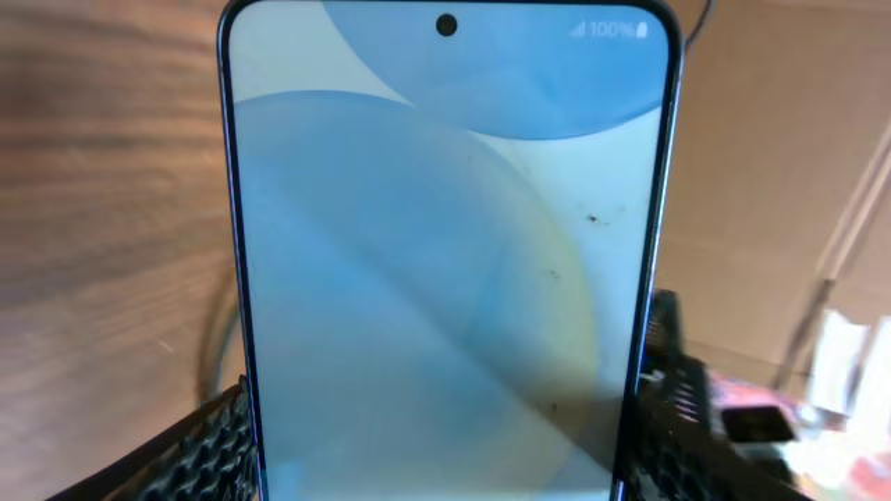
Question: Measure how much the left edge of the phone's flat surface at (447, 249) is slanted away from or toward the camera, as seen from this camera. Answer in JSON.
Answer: {"direction": "away", "degrees": 1}

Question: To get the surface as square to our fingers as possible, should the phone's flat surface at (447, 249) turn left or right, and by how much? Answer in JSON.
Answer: {"turn": "right", "degrees": 1}

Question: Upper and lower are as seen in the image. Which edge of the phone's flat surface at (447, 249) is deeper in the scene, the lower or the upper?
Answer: The lower edge

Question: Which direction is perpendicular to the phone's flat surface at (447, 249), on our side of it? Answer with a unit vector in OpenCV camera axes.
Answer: [-0.02, 0.23, -0.97]

